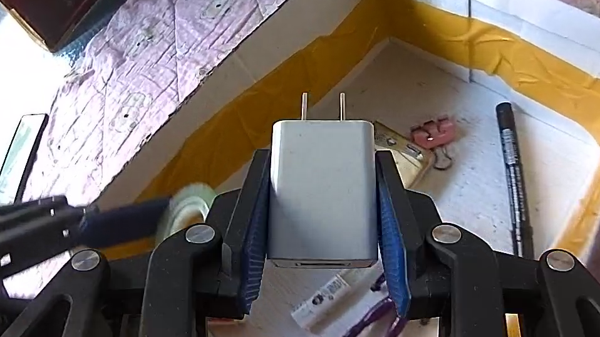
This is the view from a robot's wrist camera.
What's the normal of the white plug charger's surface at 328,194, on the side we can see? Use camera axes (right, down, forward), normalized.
[-0.13, -0.29, -0.95]
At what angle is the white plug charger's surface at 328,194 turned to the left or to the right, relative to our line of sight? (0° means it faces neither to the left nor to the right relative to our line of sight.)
4 degrees left
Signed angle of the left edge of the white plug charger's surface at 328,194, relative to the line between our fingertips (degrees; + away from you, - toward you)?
5
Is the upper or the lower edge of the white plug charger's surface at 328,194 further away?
upper
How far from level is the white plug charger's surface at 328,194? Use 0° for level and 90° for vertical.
14 degrees
